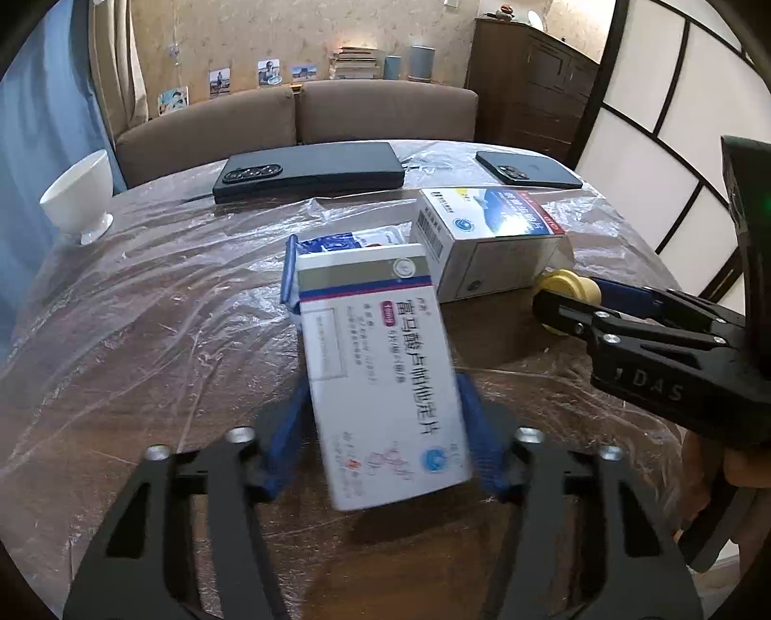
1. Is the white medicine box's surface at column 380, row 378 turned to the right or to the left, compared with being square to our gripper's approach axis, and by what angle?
right by 7°
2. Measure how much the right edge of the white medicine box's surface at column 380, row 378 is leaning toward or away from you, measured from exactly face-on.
away by 7°
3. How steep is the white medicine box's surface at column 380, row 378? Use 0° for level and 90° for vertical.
20°
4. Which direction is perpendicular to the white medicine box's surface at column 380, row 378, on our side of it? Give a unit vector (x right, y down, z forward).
(0.13, -0.29, -0.95)
